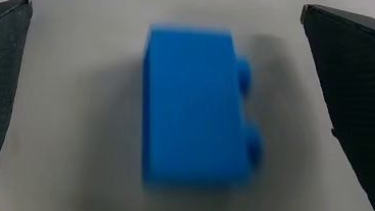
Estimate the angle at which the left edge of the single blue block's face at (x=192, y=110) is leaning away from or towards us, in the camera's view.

7° towards

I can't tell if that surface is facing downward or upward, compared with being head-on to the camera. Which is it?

up

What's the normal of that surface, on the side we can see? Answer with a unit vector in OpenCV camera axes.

(0.11, -0.29, -0.95)

